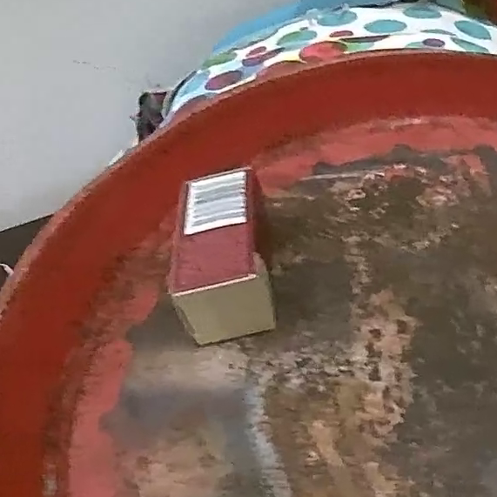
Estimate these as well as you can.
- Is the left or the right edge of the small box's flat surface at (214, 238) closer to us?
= right
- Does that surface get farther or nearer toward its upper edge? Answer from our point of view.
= farther
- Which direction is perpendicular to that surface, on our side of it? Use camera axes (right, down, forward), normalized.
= x=-0.23, y=-0.70, z=-0.67
